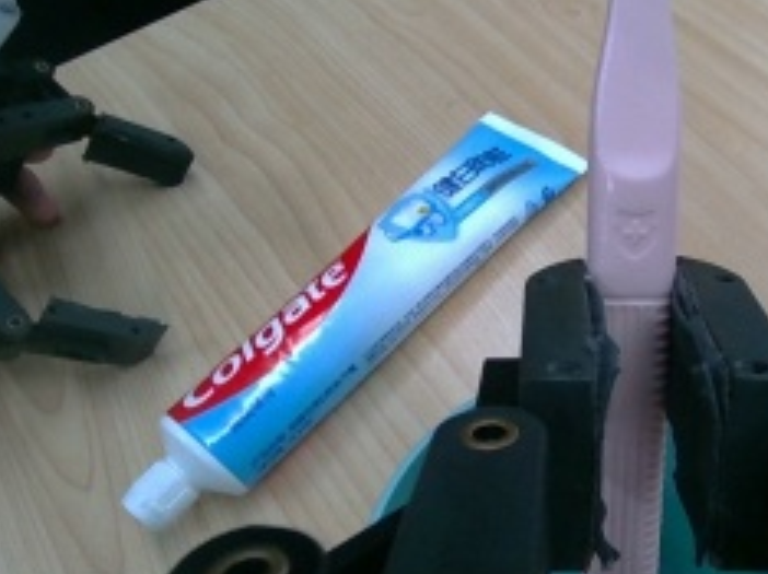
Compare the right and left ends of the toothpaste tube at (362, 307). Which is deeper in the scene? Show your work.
Ends: right (550, 123); left (142, 523)
Axis, left to right (right, down, forward): [0.66, -0.67, 0.33]
Result: The right end
